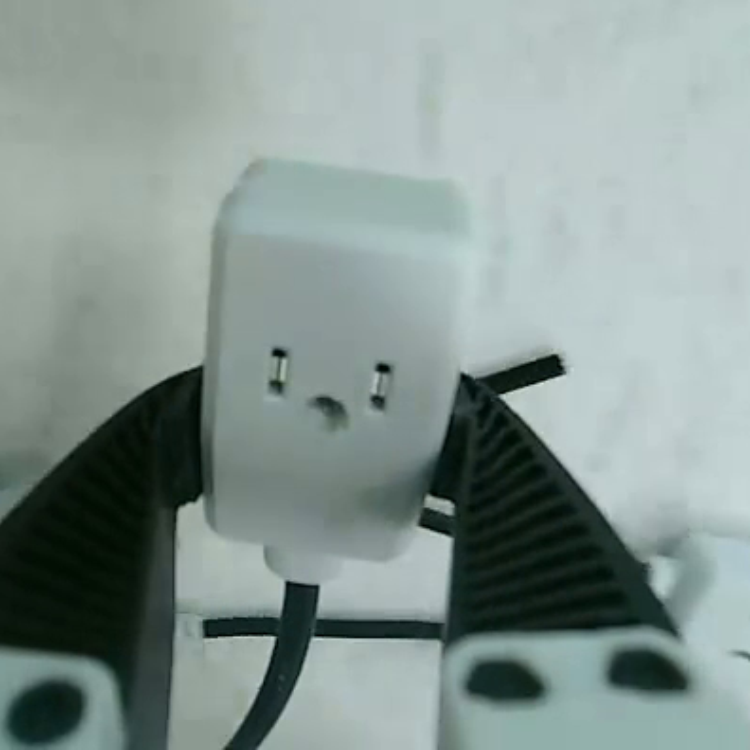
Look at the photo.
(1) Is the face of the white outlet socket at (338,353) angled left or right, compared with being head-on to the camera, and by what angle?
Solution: left by 6°
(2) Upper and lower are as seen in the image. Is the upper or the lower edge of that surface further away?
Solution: the lower edge
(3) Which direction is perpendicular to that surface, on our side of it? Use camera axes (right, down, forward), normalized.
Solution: [-0.06, 0.48, -0.88]
